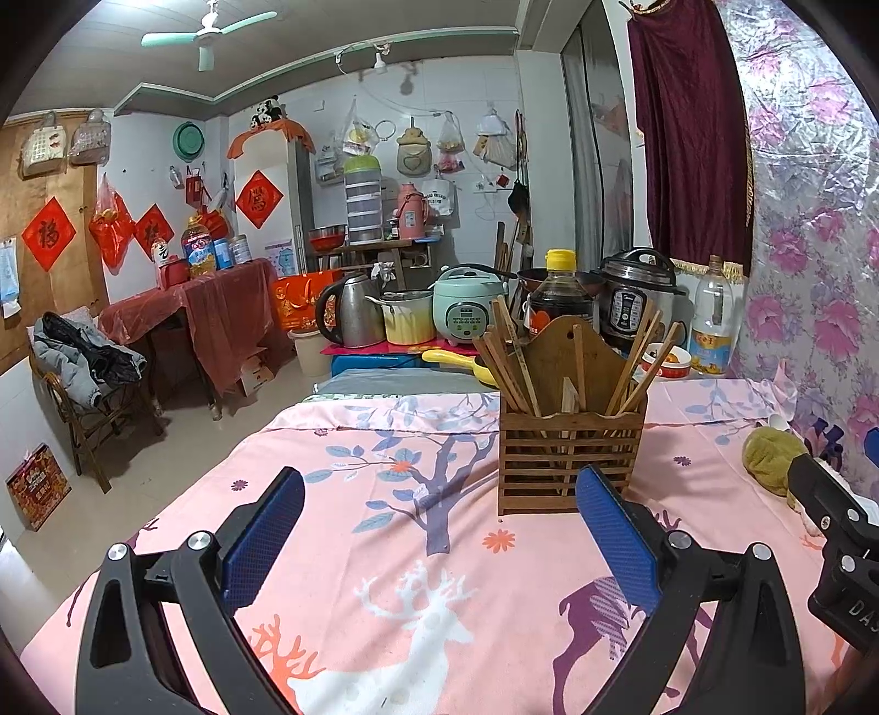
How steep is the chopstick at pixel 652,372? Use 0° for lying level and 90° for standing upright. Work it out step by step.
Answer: Ends: upper 680,322; lower 620,419
Axis, lower to upper (right, down, forward): x=0.24, y=-0.81, z=-0.54
Up: x=-0.06, y=-0.95, z=-0.30
Result: 66 deg
